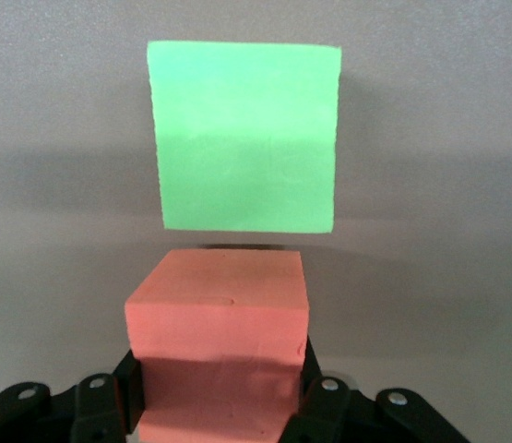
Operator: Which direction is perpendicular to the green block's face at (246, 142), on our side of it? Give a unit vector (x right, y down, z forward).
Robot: [-0.01, 0.29, -0.96]
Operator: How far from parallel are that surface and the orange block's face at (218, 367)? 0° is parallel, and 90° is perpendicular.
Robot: 4 deg.
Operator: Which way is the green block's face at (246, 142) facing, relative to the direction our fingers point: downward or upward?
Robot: Down.
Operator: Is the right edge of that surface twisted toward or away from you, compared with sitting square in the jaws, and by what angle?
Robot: 2 deg toward.
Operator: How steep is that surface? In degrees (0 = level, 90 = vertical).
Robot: 3 deg.
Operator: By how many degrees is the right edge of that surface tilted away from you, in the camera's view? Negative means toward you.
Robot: -2
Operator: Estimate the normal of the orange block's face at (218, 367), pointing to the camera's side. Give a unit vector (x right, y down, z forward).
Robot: [-0.04, 0.24, -0.97]
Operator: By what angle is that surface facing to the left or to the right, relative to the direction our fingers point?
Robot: 4 deg left.
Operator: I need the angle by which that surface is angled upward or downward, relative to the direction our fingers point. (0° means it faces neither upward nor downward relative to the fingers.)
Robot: 9 deg down.
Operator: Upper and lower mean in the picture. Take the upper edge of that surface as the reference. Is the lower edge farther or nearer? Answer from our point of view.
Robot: Farther.
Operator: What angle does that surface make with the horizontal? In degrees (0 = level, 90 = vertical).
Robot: 6 deg.
